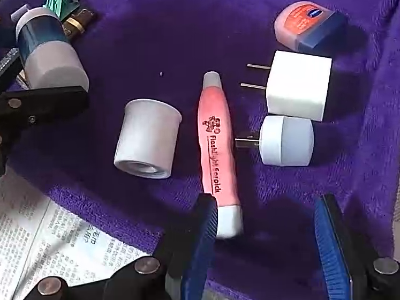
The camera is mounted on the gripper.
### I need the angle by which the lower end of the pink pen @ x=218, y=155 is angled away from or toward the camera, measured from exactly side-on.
25° toward

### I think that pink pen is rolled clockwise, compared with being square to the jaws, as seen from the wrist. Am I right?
nope

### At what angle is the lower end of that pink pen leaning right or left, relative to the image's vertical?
7° right

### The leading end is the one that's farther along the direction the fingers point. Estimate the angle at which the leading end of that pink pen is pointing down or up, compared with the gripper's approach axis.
47° up

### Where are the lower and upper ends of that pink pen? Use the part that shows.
x=229, y=238 and x=210, y=71

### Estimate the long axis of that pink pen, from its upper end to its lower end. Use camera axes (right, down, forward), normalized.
x=0.08, y=0.91, z=-0.41

